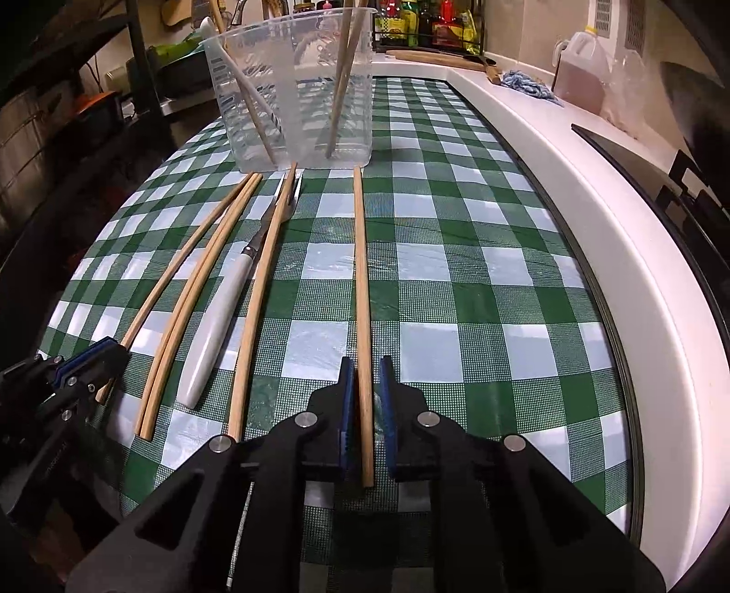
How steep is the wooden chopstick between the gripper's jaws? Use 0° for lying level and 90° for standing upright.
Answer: 1 degree
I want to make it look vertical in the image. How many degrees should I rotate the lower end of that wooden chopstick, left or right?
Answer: turn it left by 2 degrees
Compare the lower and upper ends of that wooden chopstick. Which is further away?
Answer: upper
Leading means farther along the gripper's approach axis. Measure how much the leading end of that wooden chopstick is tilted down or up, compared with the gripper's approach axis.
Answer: up by 39 degrees
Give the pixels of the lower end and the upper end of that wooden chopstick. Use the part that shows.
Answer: column 369, row 487 and column 358, row 167
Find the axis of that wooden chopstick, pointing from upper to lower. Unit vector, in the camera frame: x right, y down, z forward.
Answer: (0.03, 0.80, -0.60)
